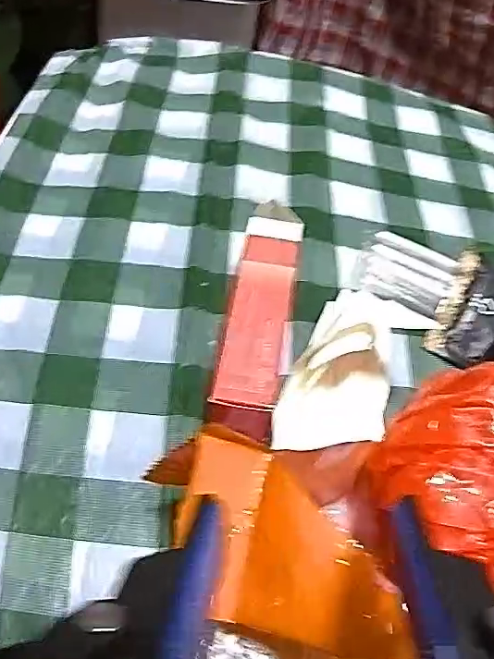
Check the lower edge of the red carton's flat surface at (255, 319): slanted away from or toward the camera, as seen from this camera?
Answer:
toward
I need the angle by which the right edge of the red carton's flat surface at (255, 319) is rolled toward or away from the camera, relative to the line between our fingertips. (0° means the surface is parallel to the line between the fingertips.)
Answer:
9 degrees away
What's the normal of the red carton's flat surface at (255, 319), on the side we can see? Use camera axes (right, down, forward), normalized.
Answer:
(0.08, -0.59, -0.81)
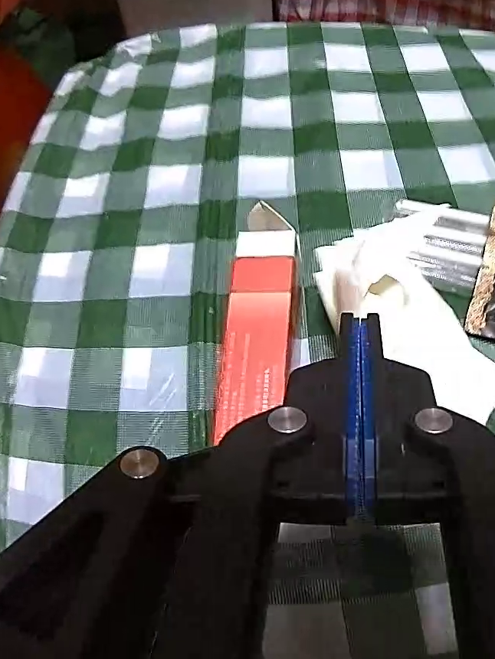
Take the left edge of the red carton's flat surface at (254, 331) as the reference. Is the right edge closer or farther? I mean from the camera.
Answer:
closer
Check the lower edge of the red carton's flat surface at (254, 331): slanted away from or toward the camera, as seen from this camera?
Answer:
toward
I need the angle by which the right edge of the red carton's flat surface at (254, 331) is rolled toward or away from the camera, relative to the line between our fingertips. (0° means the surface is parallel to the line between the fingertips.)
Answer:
1 degree toward
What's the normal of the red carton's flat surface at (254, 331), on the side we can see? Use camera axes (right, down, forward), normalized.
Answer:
(-0.21, -0.43, -0.88)
